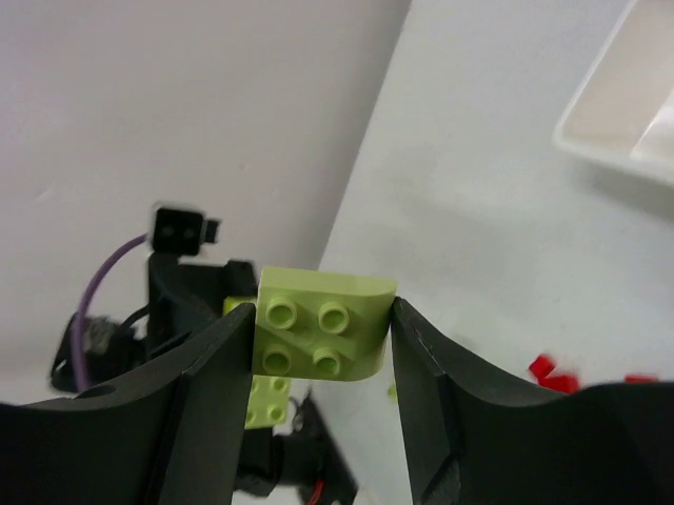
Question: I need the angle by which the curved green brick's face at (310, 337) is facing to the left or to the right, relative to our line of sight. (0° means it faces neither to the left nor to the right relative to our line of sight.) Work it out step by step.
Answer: Normal (right, down, forward): [0.09, 0.20, -0.98]
Result: 2° right

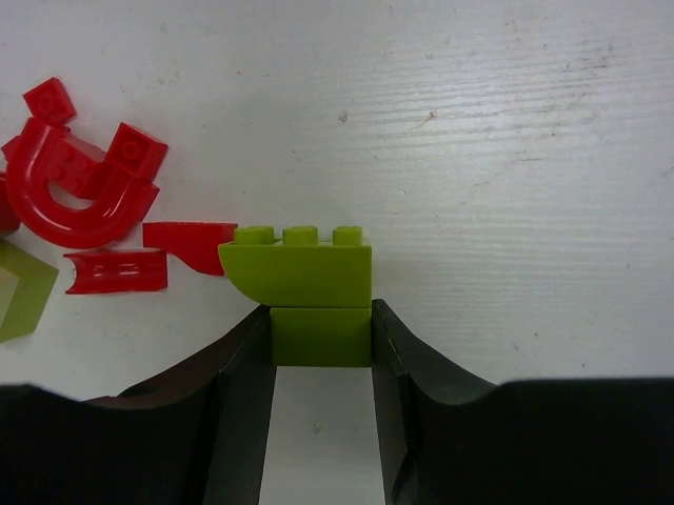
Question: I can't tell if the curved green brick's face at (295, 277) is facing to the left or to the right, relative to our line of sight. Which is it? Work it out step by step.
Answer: Normal (right, down, forward): [-0.09, 0.23, -0.97]
Result: left

